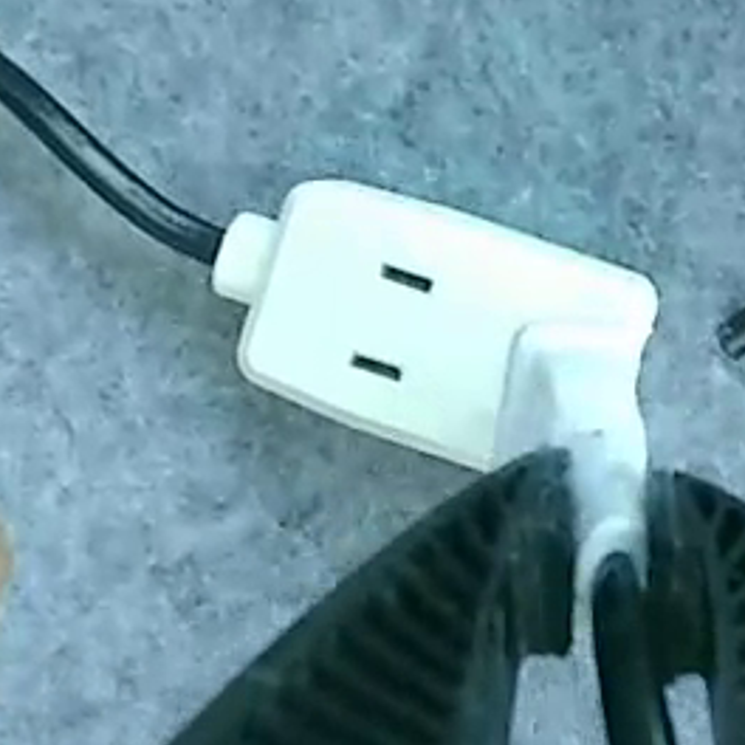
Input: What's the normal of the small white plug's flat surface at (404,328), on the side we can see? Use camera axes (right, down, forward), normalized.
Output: [-0.25, 0.11, -0.96]
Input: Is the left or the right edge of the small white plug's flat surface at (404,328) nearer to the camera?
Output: the right edge
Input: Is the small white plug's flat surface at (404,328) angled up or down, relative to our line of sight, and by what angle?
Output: 4 degrees down
